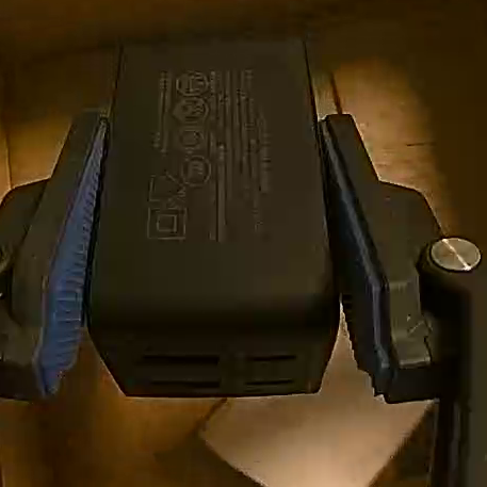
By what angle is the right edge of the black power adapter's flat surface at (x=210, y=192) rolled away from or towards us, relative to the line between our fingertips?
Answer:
Towards by 4°.
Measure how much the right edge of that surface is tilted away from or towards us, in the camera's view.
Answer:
Towards by 3°.
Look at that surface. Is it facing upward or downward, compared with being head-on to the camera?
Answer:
Up.
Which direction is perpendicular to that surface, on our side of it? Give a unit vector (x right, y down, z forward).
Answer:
[-0.01, -0.40, -0.92]
